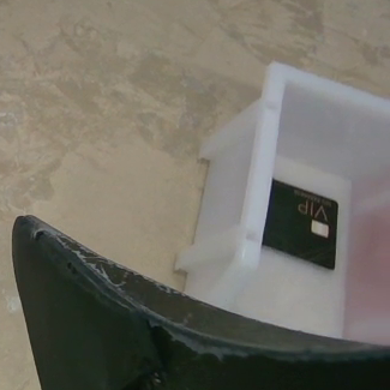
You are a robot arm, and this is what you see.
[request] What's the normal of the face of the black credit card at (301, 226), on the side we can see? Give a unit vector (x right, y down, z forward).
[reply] x=0.48, y=-0.33, z=-0.81
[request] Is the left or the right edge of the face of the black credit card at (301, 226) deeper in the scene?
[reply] right
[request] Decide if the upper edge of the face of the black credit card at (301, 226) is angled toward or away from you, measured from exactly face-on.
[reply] away
